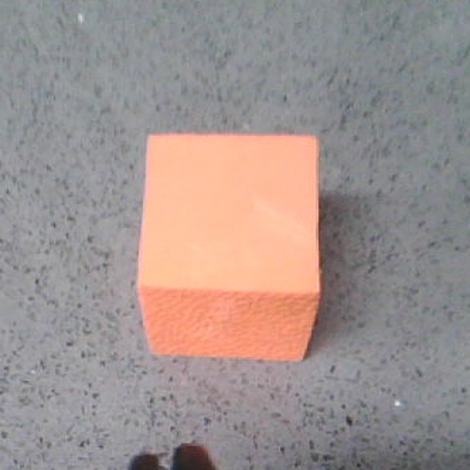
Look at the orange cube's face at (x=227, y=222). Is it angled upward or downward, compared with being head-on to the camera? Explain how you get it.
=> Normal (right, down, forward): [0.03, -0.54, -0.84]
Result: Up
